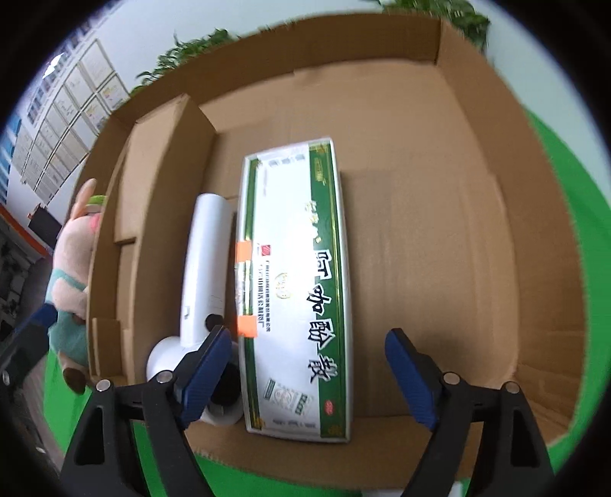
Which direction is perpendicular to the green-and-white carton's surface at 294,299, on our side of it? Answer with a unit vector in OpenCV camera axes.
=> x=-0.26, y=-0.28, z=-0.93
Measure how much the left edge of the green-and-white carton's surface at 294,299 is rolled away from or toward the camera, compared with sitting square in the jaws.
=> away from the camera by 15 deg
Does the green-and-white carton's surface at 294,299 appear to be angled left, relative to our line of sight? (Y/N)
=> Y
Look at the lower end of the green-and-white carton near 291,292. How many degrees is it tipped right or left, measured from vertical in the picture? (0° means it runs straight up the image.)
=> right by 1 deg
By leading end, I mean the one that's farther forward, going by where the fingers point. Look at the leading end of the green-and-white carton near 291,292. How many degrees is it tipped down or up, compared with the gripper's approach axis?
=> up by 62 deg
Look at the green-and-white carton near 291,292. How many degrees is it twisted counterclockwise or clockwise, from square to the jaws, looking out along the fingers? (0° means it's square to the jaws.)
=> counterclockwise by 1 deg
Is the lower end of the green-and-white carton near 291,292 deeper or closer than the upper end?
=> closer
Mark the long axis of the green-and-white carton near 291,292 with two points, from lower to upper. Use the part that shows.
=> 295,445 and 292,137
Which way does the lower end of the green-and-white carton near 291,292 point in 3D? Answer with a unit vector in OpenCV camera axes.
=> x=0.02, y=0.96, z=-0.29
